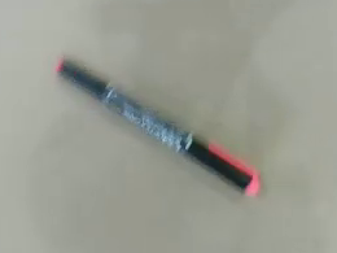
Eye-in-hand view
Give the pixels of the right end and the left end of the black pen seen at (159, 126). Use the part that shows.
(259, 189) and (57, 66)
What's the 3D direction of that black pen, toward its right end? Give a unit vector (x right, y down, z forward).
(0.85, 0.53, 0.03)
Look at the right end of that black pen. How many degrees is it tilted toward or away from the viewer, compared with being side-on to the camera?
1° away from the viewer
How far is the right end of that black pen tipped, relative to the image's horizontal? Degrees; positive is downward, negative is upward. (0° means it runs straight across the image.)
31
